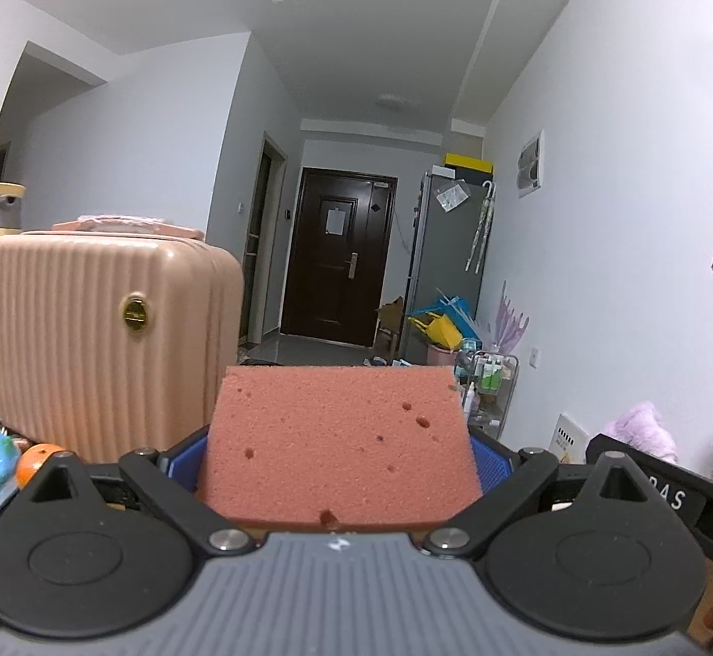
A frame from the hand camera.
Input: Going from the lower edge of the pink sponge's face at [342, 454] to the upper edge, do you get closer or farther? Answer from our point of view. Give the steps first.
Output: Normal (right, down, forward): [0.04, -0.77, -0.64]
Result: Farther
